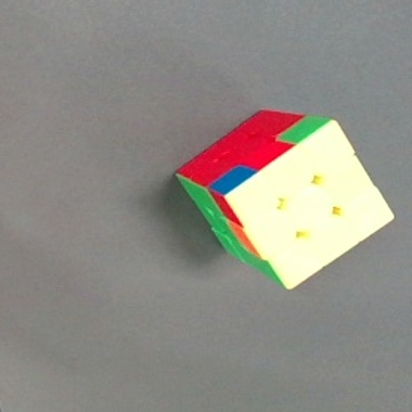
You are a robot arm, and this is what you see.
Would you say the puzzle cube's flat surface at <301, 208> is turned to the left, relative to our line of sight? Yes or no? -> no
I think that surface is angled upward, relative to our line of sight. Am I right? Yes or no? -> no
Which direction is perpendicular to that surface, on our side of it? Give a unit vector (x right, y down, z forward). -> (0.39, 0.22, -0.89)
